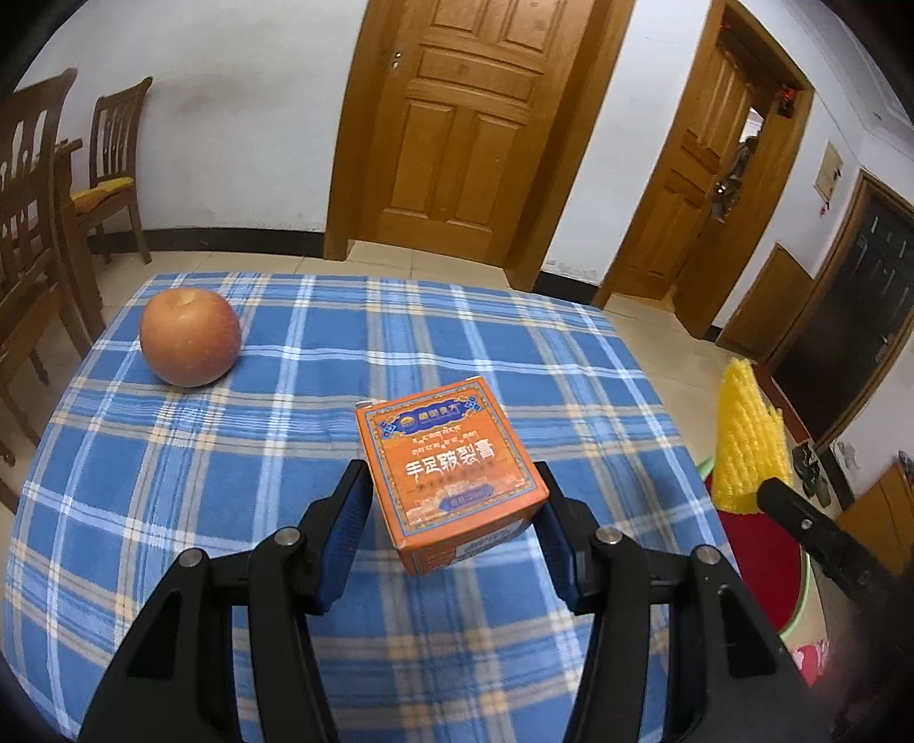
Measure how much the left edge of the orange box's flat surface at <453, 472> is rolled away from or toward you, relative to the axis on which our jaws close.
toward by 4°
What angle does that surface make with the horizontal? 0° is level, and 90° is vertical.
10°
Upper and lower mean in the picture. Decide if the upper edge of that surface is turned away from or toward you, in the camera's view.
away
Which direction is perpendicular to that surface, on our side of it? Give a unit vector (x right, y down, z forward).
(0.10, -0.65, -0.76)
